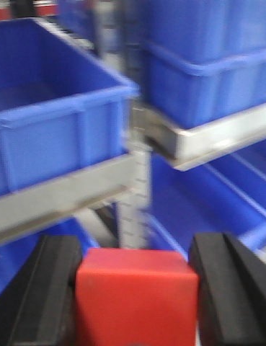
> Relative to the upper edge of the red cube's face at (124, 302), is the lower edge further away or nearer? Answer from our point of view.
further away
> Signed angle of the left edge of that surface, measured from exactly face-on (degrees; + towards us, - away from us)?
0
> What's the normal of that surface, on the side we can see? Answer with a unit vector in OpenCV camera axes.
x=0.02, y=0.22, z=-0.98
